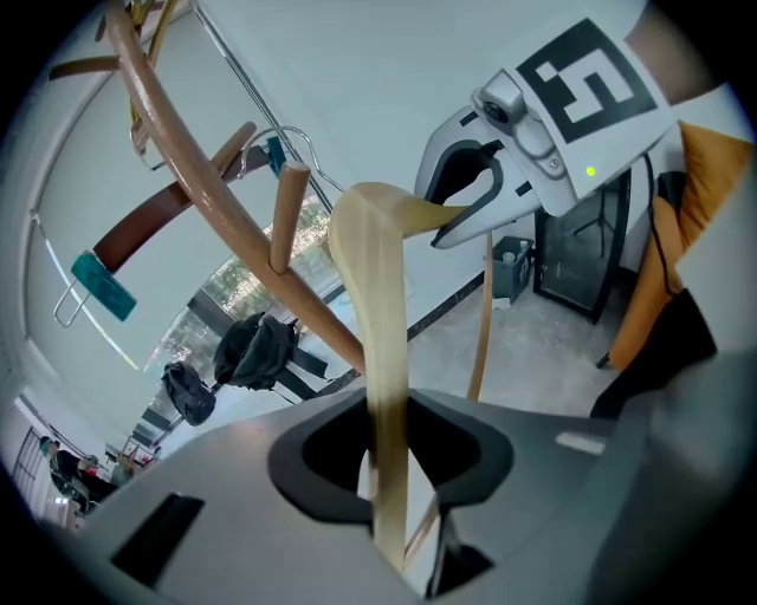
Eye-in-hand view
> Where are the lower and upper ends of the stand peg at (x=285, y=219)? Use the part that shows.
(x=277, y=274) and (x=297, y=163)
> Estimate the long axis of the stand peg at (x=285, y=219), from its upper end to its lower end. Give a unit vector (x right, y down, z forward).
[-0.47, 0.53, 0.71]
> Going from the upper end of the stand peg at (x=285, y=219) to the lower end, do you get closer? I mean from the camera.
Nope
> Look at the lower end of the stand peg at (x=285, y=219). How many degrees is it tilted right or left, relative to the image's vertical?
Left by 10 degrees
